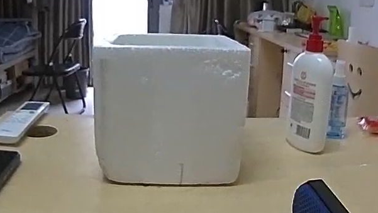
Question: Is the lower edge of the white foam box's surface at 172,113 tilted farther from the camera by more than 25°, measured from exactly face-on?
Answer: No.

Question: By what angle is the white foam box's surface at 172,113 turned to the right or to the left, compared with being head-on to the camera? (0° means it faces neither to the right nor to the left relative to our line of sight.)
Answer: 3° right.

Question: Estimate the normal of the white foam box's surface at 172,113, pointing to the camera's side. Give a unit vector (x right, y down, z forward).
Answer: [0.09, 0.28, -0.96]

